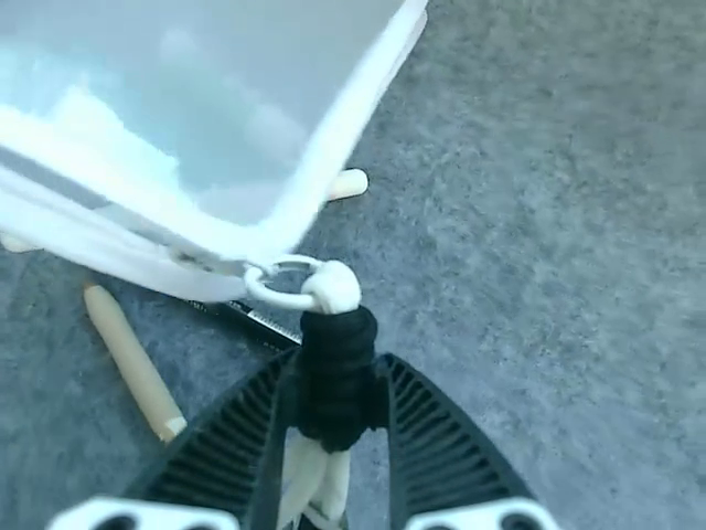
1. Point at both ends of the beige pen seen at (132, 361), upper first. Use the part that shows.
(89, 283) and (175, 437)
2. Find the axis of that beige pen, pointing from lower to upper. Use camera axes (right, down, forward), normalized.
x=-0.60, y=-0.68, z=0.41
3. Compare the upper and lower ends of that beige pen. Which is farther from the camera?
upper
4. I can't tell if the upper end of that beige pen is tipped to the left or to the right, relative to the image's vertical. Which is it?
left
